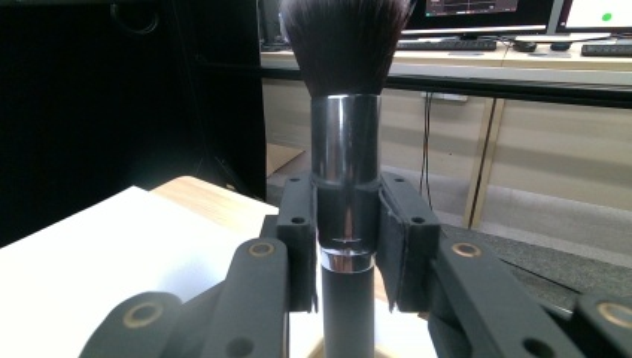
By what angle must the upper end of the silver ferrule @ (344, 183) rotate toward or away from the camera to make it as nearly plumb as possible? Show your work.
Ends: upper (342, 95); lower (347, 272)
Axis, lower to upper (right, down, forward): (-0.04, -0.99, -0.14)
Up: (-0.11, -0.86, -0.50)
Result: Turn it 22° toward the camera.
